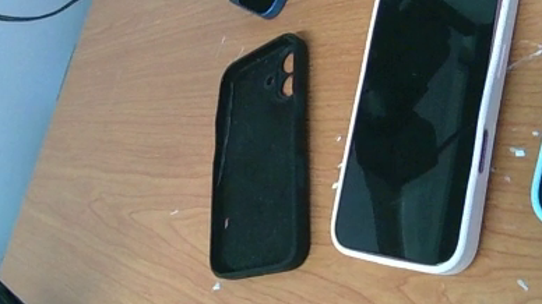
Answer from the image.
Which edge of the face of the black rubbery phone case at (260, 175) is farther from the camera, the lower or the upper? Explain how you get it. Normal (right, down, forward): [-0.74, -0.28, -0.62]
Result: The upper edge
